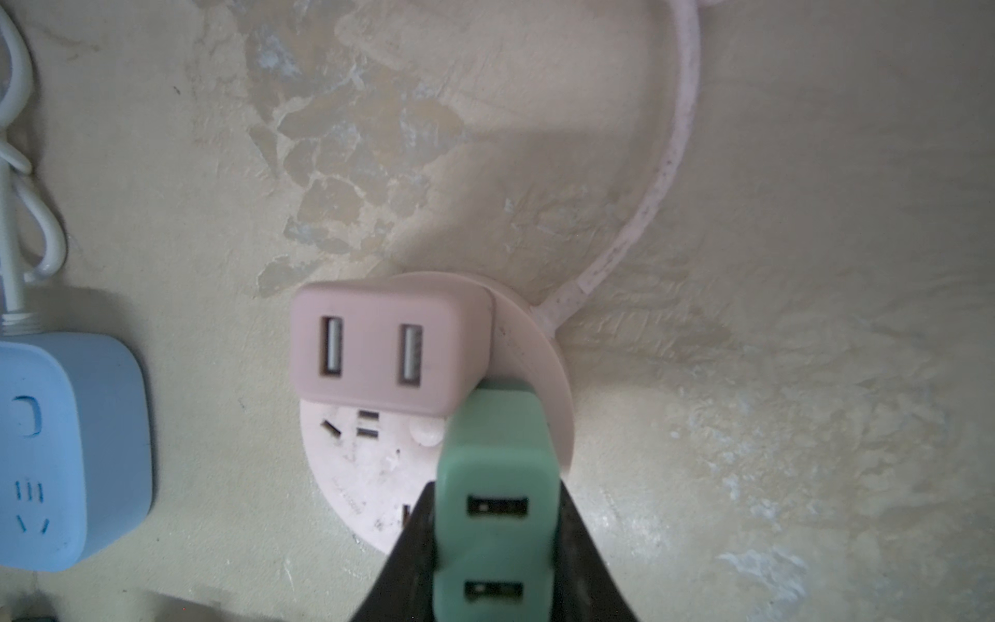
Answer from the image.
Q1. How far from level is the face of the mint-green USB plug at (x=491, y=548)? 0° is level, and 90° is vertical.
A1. 9°.

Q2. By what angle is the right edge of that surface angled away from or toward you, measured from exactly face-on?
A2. 0°.

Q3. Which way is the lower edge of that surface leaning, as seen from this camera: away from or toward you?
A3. Away.

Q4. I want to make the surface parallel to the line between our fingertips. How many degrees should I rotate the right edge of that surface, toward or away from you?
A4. Turn it away from me by 1°.

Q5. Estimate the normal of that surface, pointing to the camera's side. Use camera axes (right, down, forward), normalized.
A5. (0.02, 0.13, -0.99)

